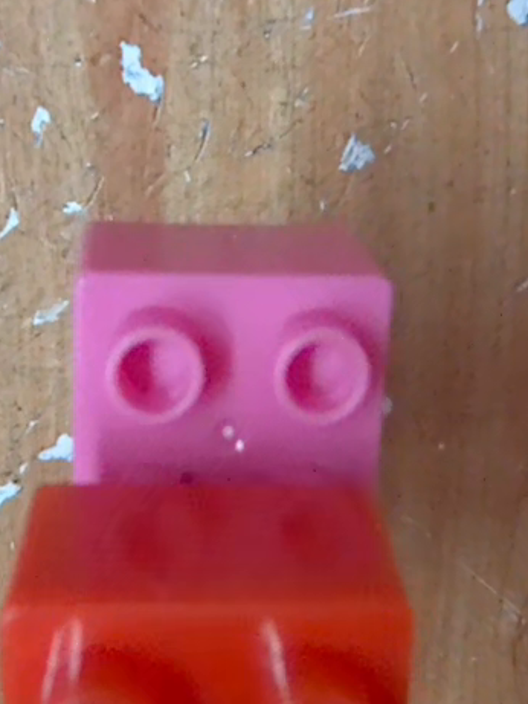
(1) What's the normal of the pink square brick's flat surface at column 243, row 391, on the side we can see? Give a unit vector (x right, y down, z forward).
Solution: x=0.09, y=0.24, z=-0.97
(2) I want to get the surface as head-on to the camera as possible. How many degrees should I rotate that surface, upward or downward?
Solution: turn it upward by 16°
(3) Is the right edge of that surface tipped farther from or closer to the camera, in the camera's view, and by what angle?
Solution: farther from the camera by 4°
